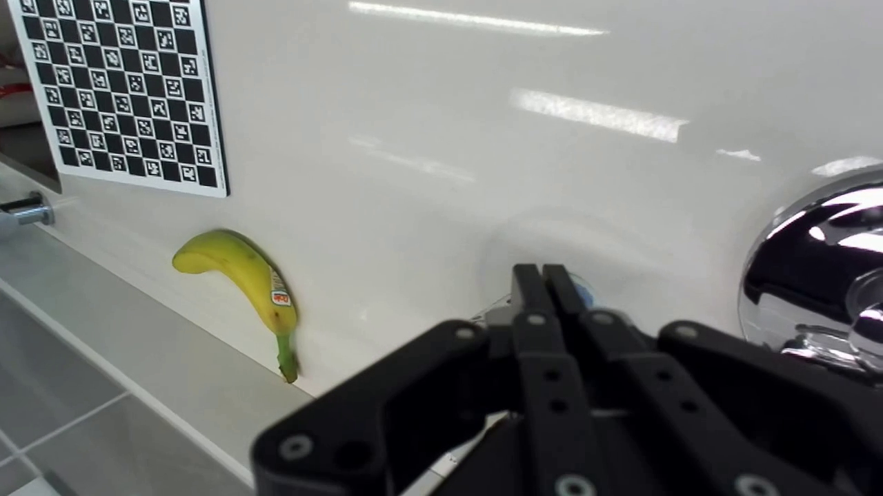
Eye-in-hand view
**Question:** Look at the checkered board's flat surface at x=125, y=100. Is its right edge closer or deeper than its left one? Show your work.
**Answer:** Normal (right, down, forward): (-0.28, 0.38, -0.88)
Result: Closer.

